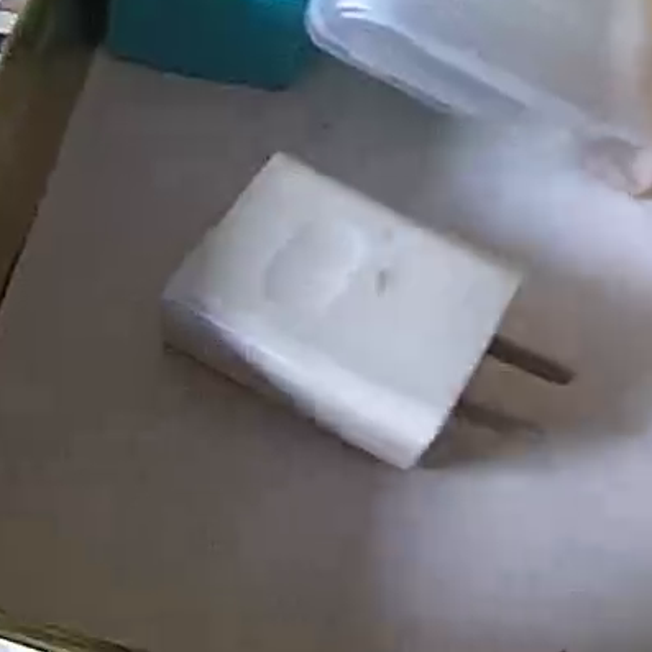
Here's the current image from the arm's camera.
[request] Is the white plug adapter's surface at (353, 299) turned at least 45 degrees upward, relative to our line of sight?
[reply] No.
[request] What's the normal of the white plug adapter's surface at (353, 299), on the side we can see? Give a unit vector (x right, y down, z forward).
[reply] (0.12, -0.36, -0.92)
